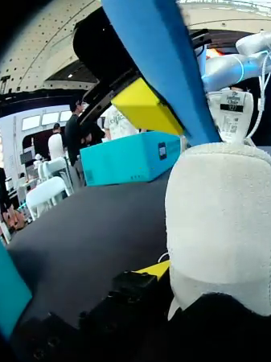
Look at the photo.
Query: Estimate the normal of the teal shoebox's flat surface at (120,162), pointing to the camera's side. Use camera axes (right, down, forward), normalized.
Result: [-0.53, 0.34, -0.78]
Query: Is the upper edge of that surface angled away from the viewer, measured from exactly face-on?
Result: No
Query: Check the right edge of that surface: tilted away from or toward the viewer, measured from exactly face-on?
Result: Toward
